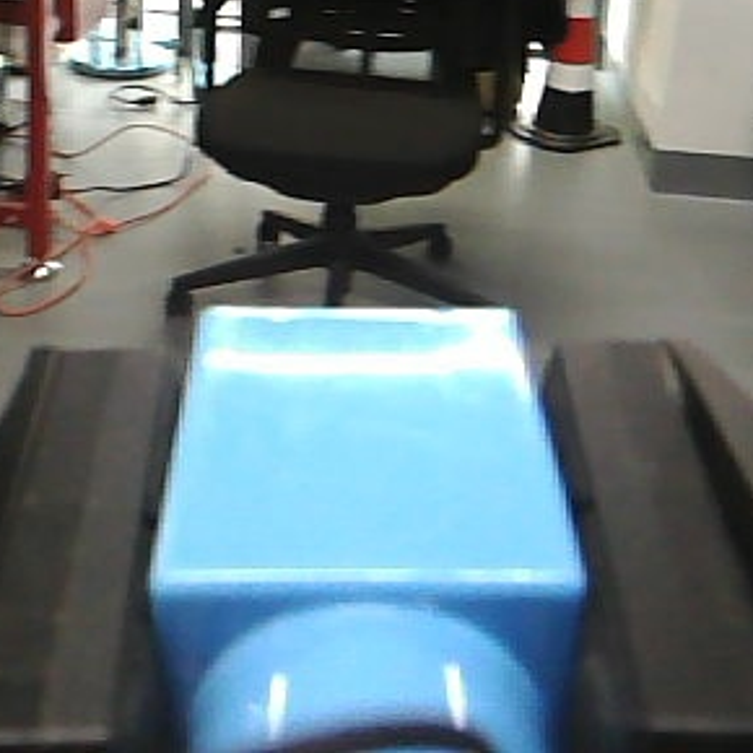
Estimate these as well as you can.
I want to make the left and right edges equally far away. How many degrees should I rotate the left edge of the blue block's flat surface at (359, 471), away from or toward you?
Turn it away from me by 2°.
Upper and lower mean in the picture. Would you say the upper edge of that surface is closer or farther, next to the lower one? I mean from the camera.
Farther.
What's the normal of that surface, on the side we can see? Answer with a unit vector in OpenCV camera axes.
x=0.03, y=-0.82, z=-0.58
